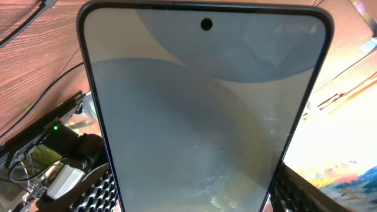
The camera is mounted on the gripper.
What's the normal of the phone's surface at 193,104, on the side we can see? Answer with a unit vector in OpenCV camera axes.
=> (-0.04, 0.46, -0.89)
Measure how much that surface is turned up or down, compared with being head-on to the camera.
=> Down by 27 deg
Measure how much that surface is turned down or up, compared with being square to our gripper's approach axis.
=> Down by 1 deg
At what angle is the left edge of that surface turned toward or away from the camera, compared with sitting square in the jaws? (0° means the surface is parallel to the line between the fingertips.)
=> Away by 2 deg
